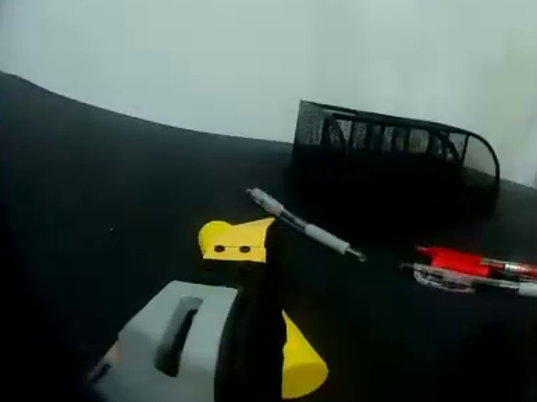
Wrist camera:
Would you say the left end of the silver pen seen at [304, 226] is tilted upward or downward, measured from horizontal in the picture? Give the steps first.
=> Ends: left [247, 189]; right [365, 258]
Result: Upward
